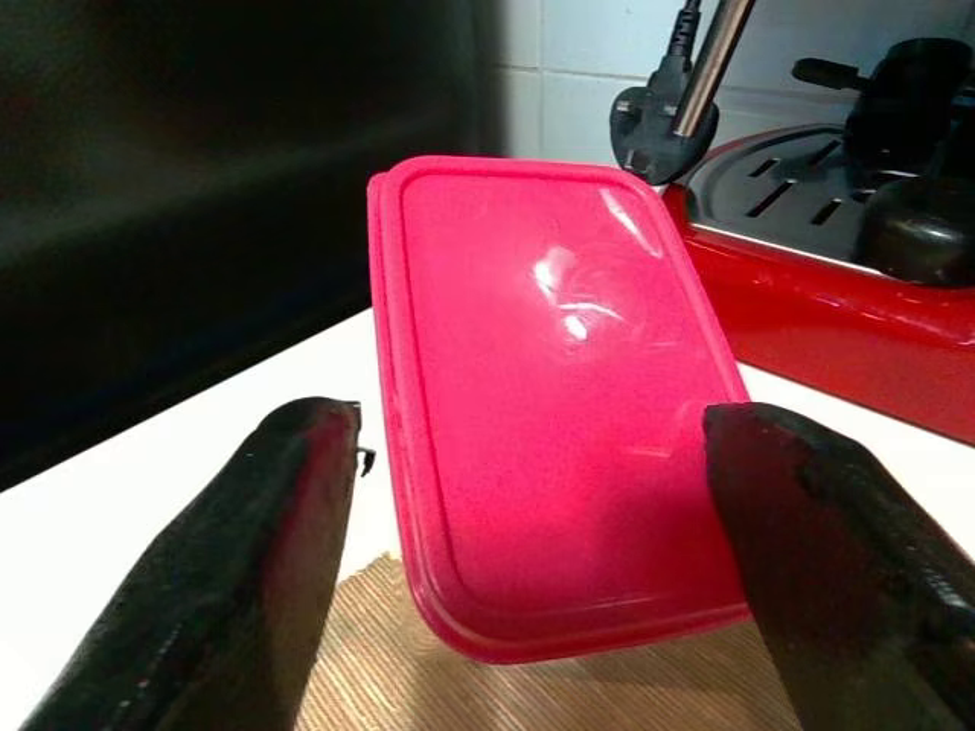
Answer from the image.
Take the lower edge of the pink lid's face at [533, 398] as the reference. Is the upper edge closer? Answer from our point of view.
Nope
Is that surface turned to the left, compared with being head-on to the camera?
Nope
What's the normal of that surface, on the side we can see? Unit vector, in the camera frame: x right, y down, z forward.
(0.17, -0.56, -0.81)
